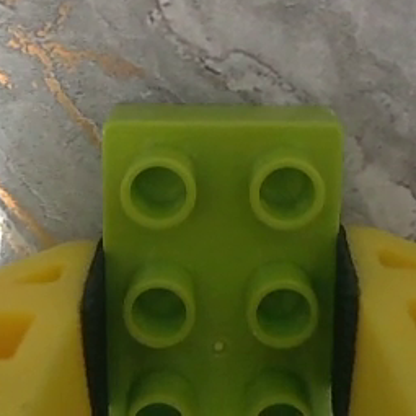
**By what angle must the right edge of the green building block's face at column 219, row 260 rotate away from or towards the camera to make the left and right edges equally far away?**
turn it 1 degree towards the camera

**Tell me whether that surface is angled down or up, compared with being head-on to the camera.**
down

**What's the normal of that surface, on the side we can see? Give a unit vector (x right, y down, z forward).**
(0.00, 0.36, -0.93)

